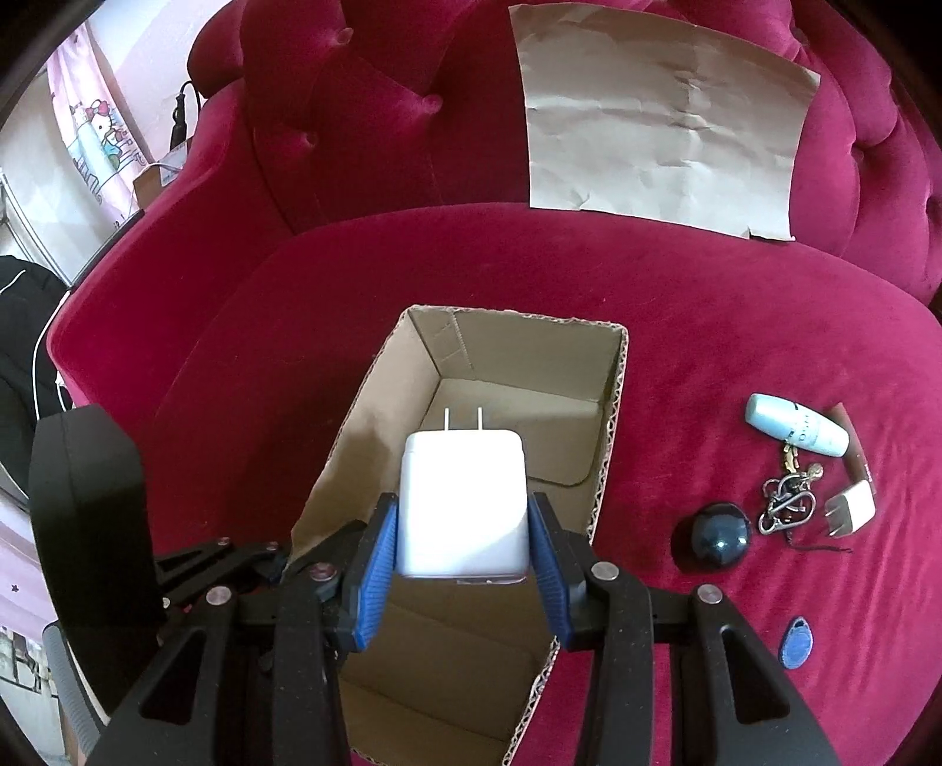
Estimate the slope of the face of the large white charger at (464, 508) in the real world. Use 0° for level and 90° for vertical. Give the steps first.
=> Normal (right, down, forward): x=-0.04, y=-0.50, z=-0.87
Up: x=-0.21, y=-0.55, z=-0.81
Result: 11 degrees
